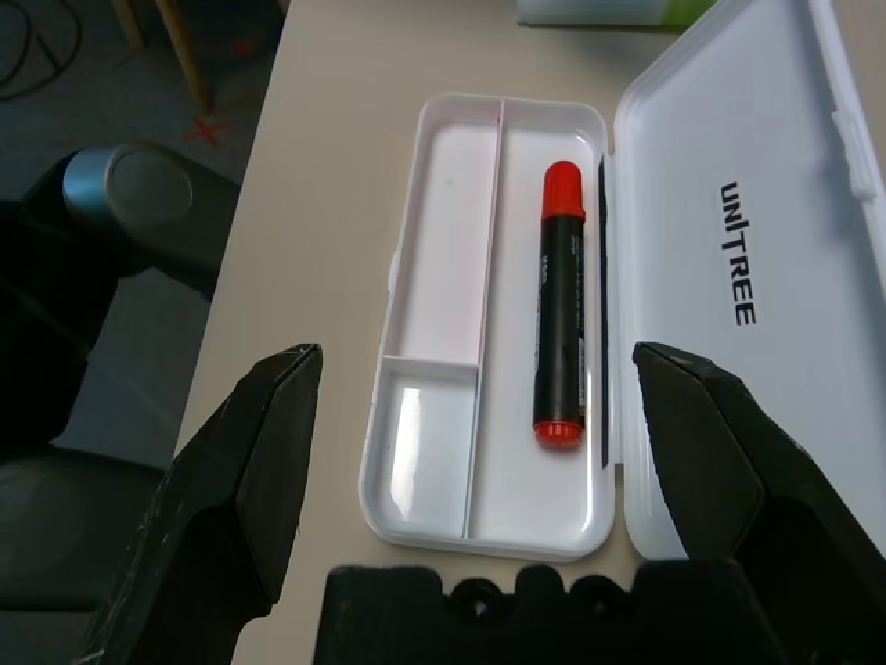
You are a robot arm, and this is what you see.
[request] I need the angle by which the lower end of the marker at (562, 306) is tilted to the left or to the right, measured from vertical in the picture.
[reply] 0 deg.
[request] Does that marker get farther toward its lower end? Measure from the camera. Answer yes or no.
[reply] No.
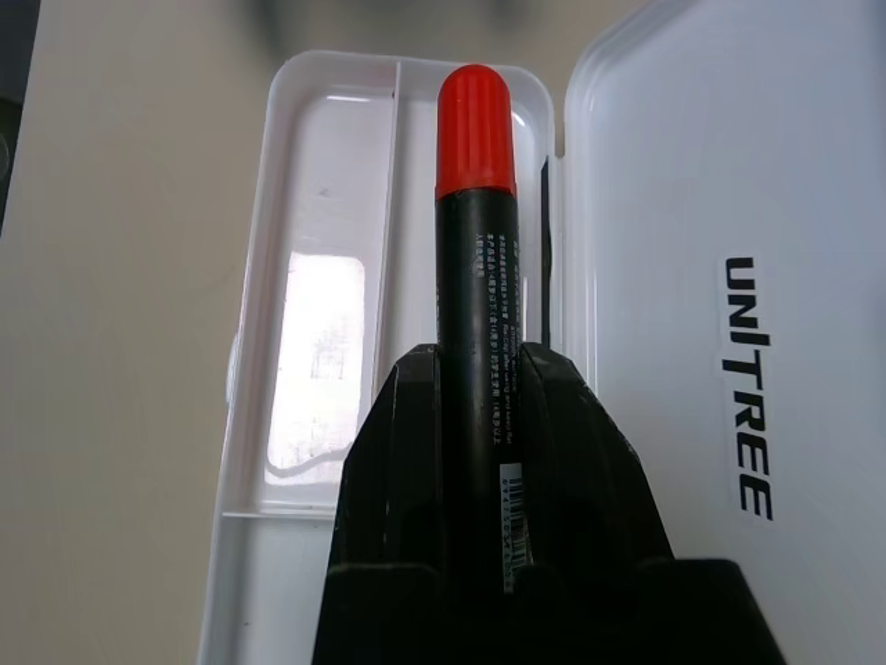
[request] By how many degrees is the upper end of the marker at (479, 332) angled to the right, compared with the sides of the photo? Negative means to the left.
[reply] -1
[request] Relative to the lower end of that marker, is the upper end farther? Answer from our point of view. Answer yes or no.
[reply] Yes.
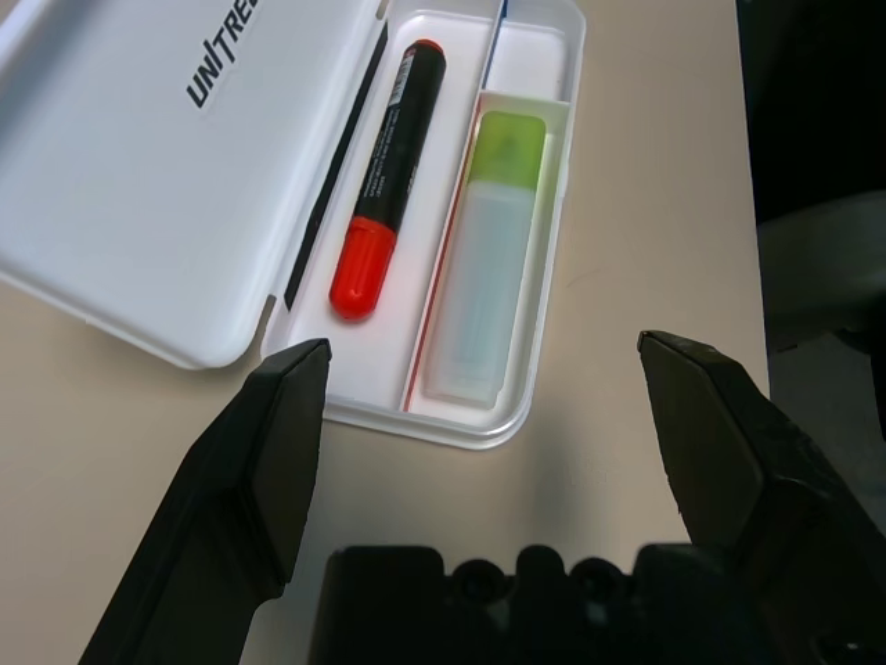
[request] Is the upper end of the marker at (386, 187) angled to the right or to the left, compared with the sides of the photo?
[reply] To the right.
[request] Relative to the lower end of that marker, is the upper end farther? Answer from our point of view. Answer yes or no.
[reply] Yes.
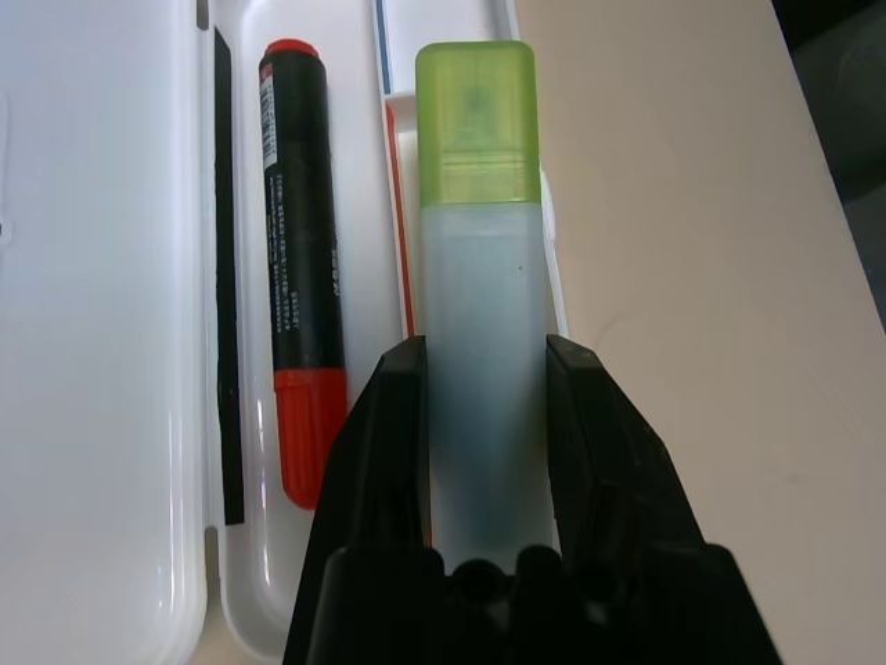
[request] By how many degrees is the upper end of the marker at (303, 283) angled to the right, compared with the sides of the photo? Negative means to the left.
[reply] -3
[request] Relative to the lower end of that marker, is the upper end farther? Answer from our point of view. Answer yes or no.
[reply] Yes.
